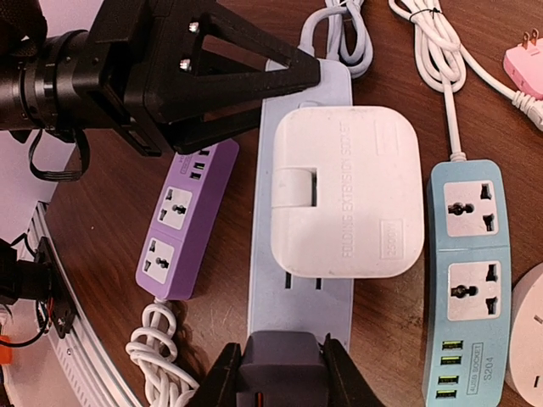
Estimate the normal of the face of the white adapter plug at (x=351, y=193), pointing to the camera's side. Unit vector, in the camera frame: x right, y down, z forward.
(-0.19, -0.18, -0.96)

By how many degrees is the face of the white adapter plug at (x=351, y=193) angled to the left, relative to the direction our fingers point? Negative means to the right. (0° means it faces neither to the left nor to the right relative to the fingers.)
11

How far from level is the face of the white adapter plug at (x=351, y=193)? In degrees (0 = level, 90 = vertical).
15°

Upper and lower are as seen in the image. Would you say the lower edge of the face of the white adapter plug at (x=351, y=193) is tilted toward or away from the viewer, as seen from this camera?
toward the viewer

